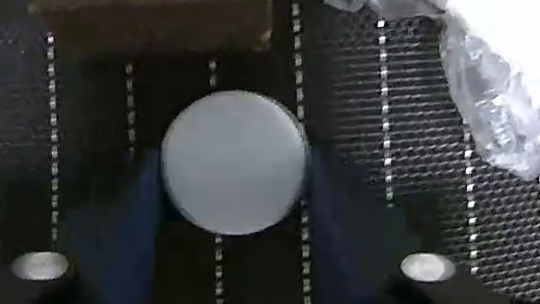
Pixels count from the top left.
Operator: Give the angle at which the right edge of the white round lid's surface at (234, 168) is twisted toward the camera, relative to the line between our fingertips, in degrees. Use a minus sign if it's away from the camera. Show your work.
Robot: Normal (right, down, forward): [0.01, 0.04, -1.00]
Line between the fingertips: [1.00, -0.01, 0.08]
Result: 4
